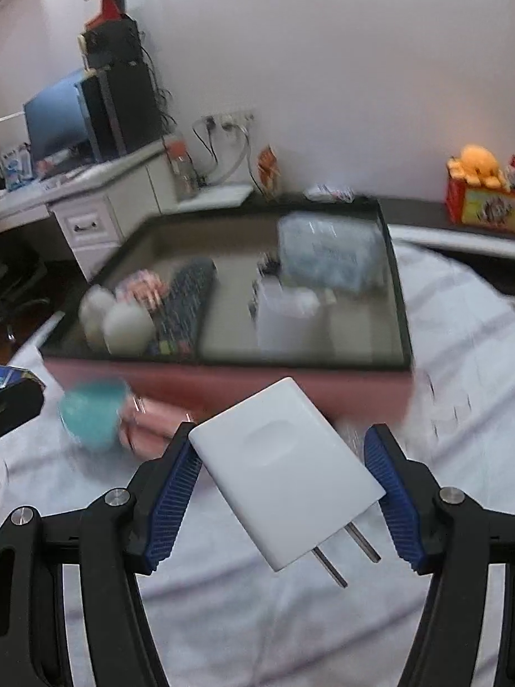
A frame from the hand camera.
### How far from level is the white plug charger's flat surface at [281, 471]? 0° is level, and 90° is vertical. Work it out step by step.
Normal (right, down, forward): x=-0.06, y=-0.64, z=-0.77
Up: x=-0.16, y=-0.70, z=-0.70
Result: 8 degrees.

